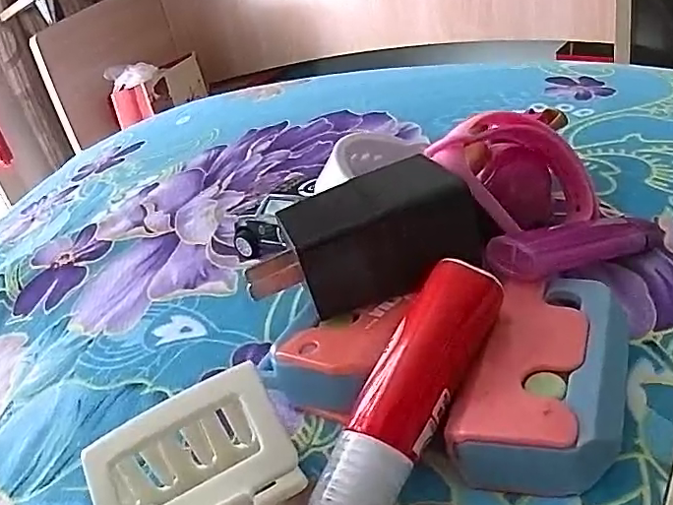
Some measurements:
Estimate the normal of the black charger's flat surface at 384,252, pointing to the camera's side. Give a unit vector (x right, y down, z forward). [0.17, 0.35, -0.92]
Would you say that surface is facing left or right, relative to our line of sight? Right
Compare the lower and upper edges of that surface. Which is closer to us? Upper
